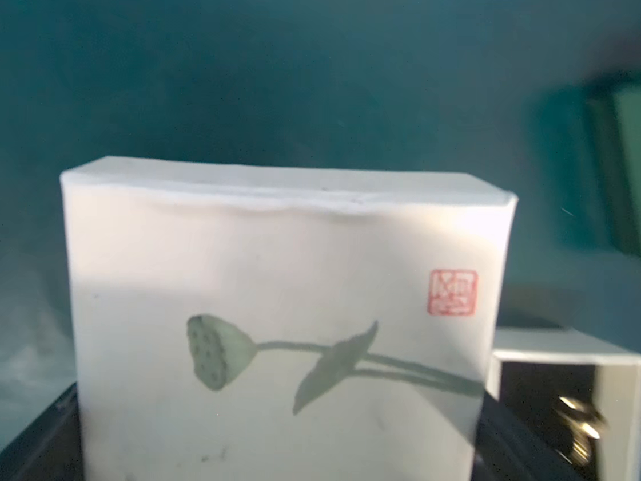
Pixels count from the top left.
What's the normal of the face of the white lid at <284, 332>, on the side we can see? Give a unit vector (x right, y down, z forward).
x=0.11, y=0.35, z=-0.93

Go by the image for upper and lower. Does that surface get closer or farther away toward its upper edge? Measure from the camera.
closer

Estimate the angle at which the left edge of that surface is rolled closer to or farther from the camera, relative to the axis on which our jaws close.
1 degree farther

